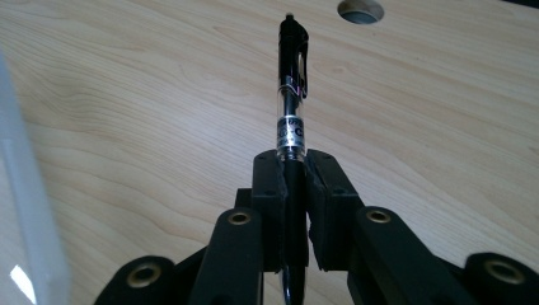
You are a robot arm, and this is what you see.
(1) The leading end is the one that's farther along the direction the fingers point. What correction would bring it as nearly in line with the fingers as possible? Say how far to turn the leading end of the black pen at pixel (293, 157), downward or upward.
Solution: turn it down by 54 deg
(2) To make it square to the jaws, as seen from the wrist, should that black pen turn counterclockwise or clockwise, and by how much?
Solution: 0 deg
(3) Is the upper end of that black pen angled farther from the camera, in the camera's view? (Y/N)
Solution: Y
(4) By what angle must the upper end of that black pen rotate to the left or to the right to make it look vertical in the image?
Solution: turn it right by 2 deg
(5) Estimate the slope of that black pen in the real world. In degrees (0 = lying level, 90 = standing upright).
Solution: 13 deg
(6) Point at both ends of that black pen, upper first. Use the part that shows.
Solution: (289, 14) and (297, 304)
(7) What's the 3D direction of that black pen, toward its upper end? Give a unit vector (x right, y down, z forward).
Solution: [0.00, -0.95, 0.30]
